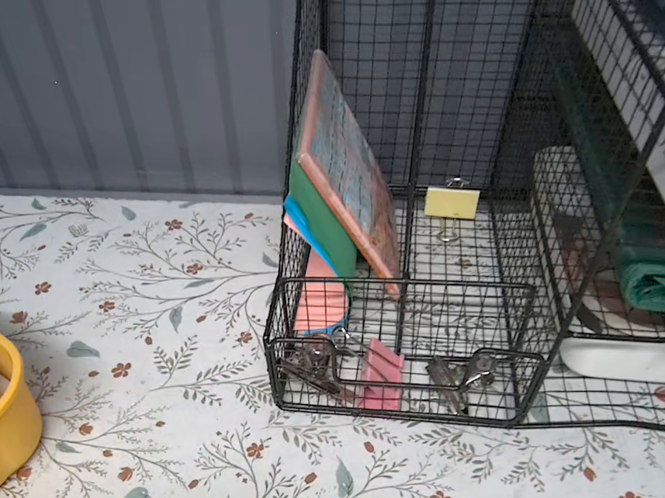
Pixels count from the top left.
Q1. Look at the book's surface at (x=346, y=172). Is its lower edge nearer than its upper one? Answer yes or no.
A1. Yes.

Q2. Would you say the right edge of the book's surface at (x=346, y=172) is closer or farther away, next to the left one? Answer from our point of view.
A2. Farther away.

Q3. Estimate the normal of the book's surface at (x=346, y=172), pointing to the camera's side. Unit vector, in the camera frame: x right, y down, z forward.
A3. (0.82, -0.43, -0.37)

